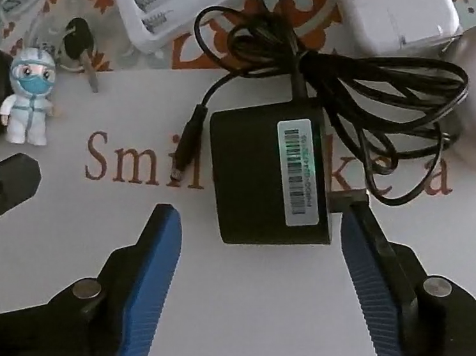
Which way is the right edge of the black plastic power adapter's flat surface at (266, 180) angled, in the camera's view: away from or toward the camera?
toward
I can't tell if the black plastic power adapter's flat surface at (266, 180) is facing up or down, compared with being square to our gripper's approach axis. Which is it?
up
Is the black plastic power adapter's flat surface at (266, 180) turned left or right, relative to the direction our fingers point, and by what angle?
left by 16 degrees
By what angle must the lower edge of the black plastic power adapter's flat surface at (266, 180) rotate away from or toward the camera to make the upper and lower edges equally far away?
turn it toward the camera by 8 degrees
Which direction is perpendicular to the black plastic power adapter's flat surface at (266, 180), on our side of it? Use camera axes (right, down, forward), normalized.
x=-0.31, y=0.12, z=-0.94
